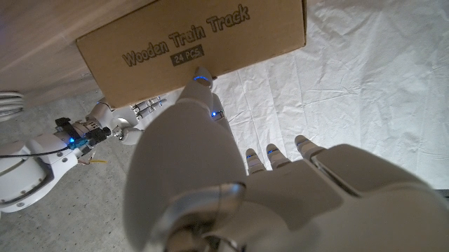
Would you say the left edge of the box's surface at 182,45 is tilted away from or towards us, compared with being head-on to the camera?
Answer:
away
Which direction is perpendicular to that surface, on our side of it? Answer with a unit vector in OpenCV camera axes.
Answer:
[-0.09, 0.39, -0.91]
